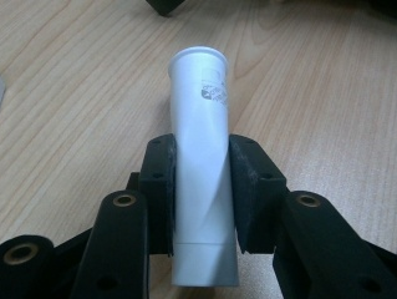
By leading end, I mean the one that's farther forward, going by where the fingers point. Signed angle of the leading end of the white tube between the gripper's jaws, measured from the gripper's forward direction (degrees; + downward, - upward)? -47
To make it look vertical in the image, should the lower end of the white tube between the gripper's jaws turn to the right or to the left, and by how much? turn it 2° left
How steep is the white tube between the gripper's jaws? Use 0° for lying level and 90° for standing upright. 3°
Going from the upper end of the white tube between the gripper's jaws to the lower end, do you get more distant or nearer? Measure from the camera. nearer
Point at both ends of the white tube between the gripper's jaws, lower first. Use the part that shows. (206, 286) and (198, 46)
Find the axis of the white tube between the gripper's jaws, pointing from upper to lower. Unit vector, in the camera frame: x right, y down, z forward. [0.03, 0.90, -0.43]
